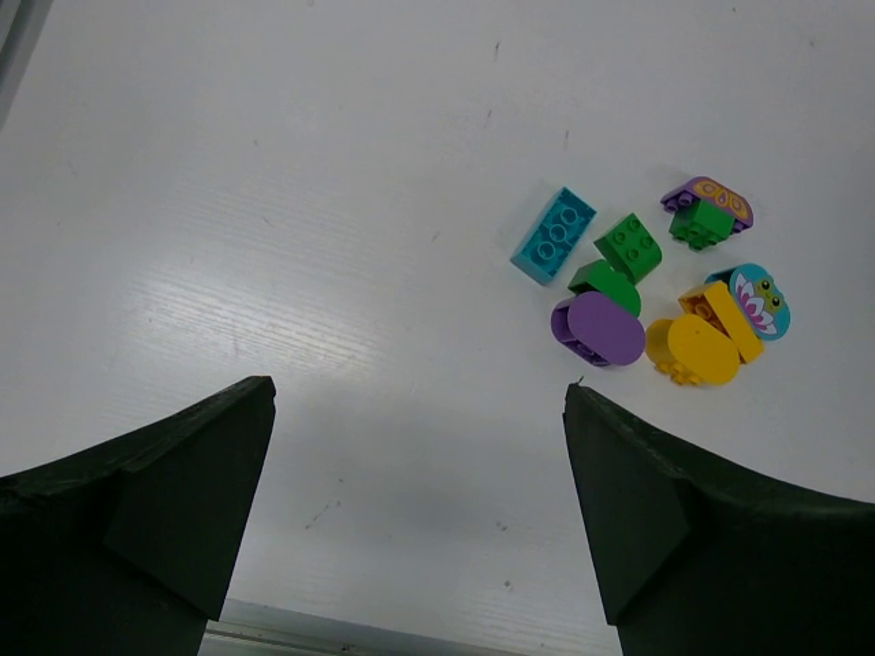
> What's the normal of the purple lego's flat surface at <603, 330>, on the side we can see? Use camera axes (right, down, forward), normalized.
[0.19, -0.10, -0.98]
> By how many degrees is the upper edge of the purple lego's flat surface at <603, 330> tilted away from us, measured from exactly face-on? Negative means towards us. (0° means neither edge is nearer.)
6
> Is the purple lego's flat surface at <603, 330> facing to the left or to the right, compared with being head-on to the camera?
to the right
